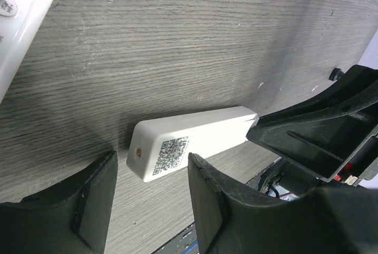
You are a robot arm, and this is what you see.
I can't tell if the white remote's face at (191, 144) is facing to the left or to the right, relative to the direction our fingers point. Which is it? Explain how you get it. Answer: Normal (right, down, forward): [0.74, 0.41, -0.53]
Fingers: [-0.10, -0.76, 0.64]
Result: right
